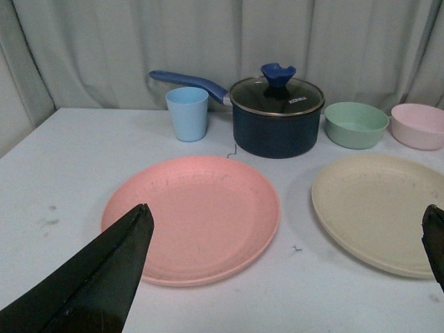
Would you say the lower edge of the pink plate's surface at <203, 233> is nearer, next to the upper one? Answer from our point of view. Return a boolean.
true

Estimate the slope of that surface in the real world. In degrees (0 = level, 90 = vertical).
0°

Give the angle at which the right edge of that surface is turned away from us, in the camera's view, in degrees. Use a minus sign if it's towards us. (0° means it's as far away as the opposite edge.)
-6

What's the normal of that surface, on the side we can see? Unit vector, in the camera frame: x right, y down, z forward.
(-0.03, -0.81, -0.59)

